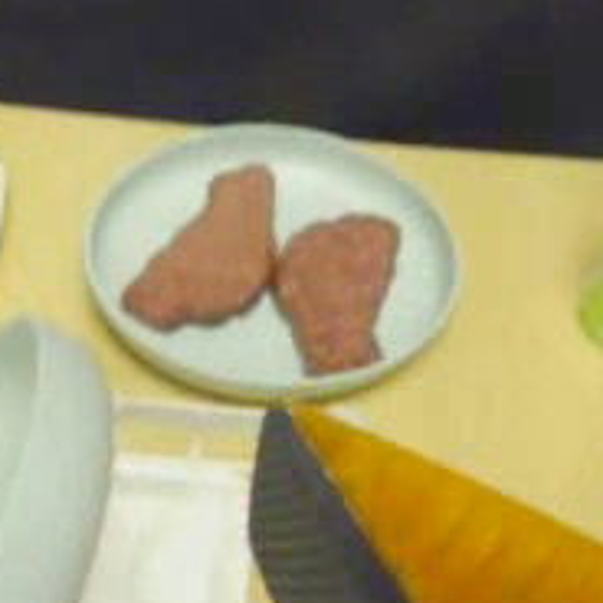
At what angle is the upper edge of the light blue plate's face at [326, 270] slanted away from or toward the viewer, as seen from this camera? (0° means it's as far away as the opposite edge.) Away by 44 deg
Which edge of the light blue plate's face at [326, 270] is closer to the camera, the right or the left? Left
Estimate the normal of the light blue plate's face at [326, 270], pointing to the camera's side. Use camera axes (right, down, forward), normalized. [0.18, -0.66, -0.73]
